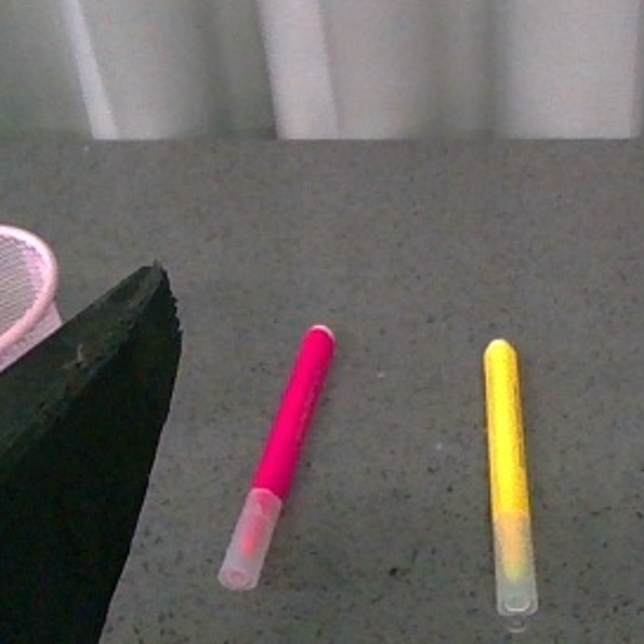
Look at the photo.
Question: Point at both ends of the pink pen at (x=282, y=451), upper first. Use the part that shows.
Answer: (x=325, y=327) and (x=234, y=589)

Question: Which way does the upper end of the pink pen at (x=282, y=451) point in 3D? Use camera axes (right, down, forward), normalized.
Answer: (0.24, -0.68, 0.70)

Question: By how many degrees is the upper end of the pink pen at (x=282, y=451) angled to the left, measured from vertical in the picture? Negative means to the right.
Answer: -19

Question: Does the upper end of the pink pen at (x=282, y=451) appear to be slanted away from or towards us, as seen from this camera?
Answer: away

